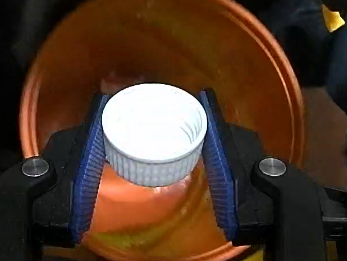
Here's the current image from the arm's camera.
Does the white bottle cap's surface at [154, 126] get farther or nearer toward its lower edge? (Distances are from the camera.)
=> Nearer
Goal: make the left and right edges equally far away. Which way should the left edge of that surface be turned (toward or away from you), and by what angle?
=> Turn it away from me by 3°
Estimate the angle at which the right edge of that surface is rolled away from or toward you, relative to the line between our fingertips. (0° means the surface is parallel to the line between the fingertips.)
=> Away by 2°
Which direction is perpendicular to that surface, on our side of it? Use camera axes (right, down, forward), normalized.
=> [0.09, -0.57, -0.82]
